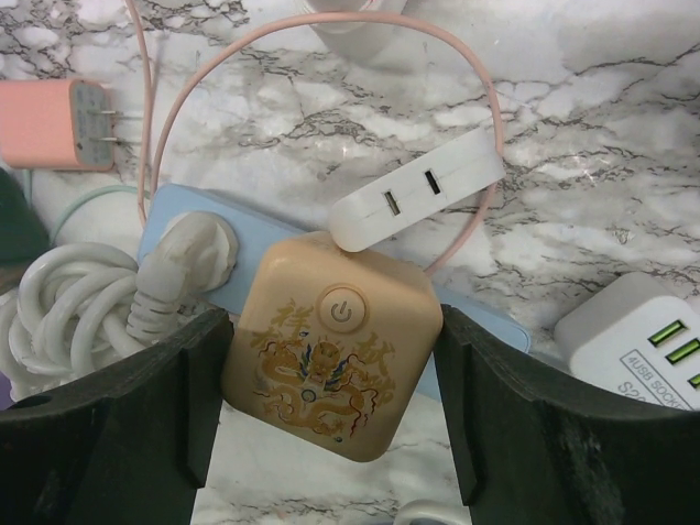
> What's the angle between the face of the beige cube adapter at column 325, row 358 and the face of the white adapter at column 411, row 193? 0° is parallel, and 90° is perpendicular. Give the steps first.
Normal (right, down, forward): [-0.06, 0.15, -0.99]
Other normal: [-0.22, 0.18, -0.96]
Result: 9 degrees
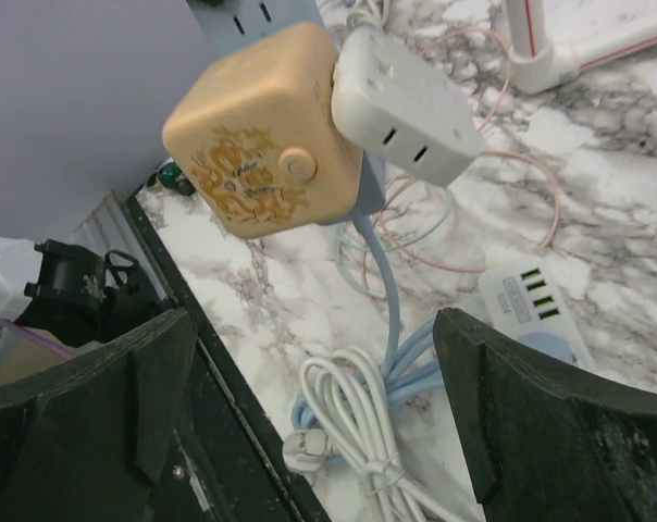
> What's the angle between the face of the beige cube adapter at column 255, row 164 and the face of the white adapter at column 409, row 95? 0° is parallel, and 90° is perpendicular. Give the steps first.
Normal (right, down, forward): [-0.13, 0.70, -0.71]
Other normal: [0.45, -0.57, -0.69]
Result: 88 degrees
